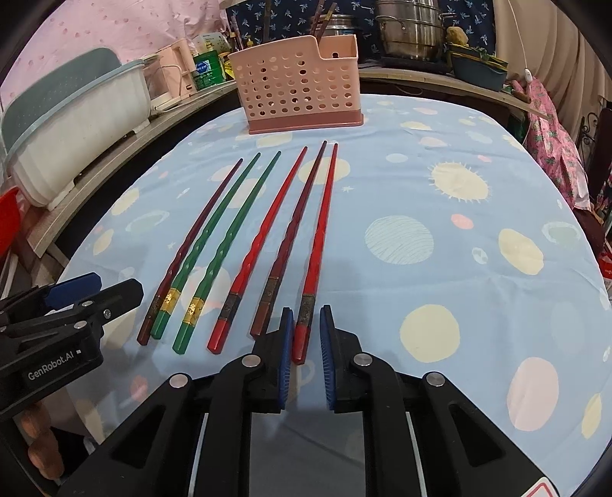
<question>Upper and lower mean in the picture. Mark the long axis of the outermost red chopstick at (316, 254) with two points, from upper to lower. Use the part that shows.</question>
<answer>(336, 143) and (295, 365)</answer>
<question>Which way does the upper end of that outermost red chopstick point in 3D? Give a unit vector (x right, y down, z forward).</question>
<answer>[0.17, -0.75, 0.63]</answer>
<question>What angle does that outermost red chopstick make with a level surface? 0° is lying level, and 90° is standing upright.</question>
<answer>0 degrees.</answer>
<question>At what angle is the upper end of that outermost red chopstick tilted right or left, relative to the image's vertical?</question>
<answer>10 degrees right.</answer>
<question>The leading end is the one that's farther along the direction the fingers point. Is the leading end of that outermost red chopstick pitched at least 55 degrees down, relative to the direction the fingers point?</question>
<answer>No.</answer>
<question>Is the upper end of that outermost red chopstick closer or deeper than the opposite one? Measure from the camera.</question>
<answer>Deeper.</answer>
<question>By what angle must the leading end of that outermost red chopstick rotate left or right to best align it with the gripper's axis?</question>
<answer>Turn it 12 degrees left.</answer>
